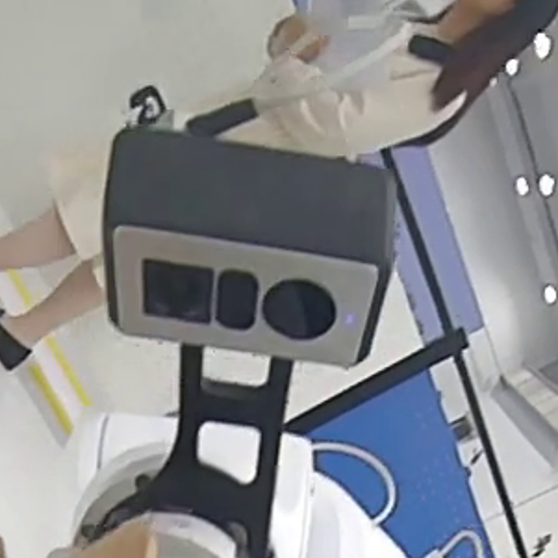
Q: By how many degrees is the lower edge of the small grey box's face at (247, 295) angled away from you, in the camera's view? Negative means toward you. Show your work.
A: Normal (right, down, forward): (-0.07, 0.67, -0.74)
Result: 43
